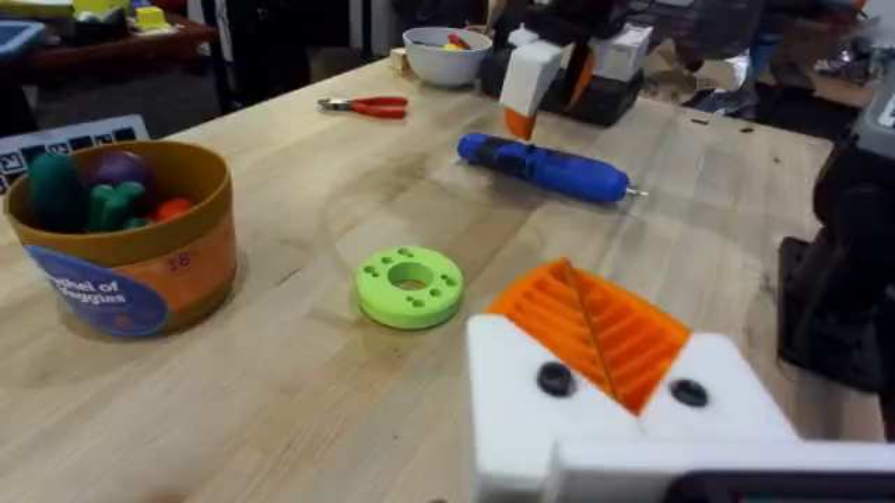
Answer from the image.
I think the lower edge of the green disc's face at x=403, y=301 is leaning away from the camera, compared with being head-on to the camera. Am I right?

No.

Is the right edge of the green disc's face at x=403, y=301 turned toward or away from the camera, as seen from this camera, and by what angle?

2° away.

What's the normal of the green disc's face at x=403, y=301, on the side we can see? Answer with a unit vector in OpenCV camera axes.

x=0.08, y=-0.80, z=-0.60

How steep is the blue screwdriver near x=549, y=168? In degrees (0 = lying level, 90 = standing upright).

1°.

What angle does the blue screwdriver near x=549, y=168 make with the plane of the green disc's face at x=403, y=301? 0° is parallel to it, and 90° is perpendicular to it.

1°.

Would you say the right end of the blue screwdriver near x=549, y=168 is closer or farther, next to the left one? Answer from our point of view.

Closer.

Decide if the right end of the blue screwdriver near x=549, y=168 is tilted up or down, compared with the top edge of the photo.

Down.

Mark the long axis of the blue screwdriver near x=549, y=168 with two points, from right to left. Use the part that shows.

x=645, y=197 and x=459, y=141

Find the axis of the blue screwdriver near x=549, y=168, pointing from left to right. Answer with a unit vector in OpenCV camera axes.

x=0.86, y=0.34, z=-0.39

